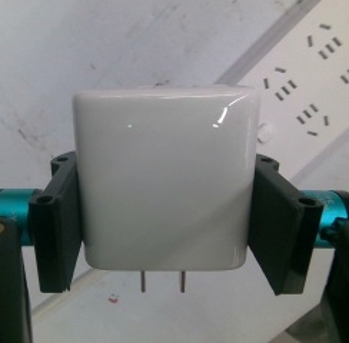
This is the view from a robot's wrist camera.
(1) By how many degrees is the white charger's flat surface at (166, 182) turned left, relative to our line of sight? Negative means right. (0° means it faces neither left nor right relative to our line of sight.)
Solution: -4
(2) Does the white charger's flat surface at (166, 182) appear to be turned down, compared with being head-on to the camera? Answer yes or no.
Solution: yes
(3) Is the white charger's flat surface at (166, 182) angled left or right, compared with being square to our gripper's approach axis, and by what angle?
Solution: 2° left
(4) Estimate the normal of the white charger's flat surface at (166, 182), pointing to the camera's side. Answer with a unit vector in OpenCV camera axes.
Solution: [0.09, 0.28, -0.96]
